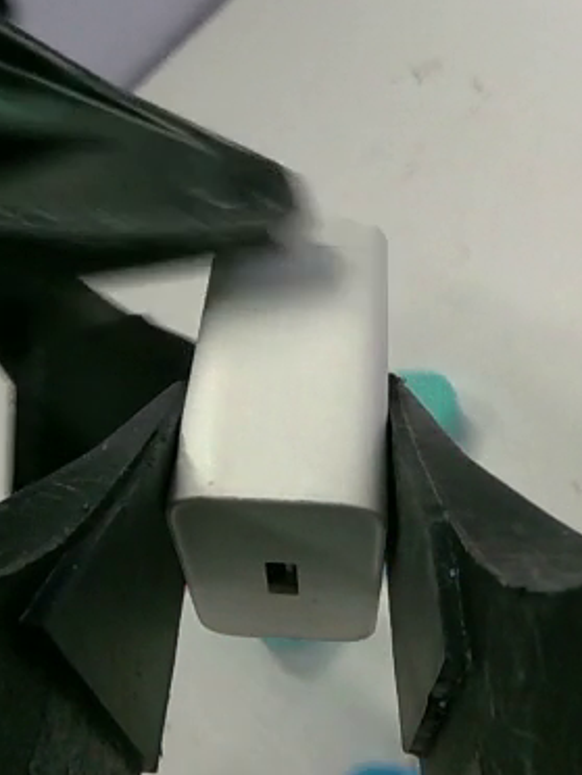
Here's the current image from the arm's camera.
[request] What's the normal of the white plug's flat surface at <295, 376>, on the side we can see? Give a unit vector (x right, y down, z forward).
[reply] x=-0.01, y=-0.60, z=-0.80
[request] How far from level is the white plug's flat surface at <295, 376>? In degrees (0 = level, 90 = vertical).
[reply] 20°.
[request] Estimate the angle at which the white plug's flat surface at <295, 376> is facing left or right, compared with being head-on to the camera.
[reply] Left by 1°.
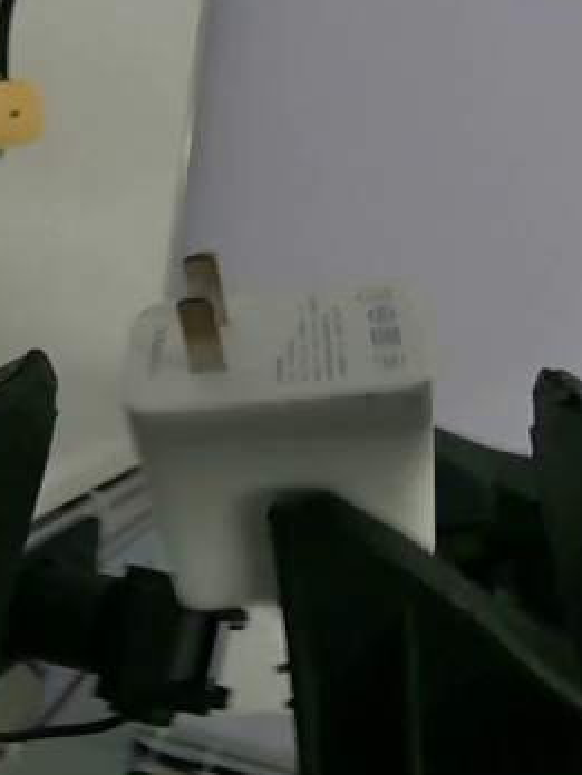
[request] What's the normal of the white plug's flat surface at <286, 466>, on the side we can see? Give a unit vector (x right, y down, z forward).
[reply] x=0.05, y=0.67, z=-0.75
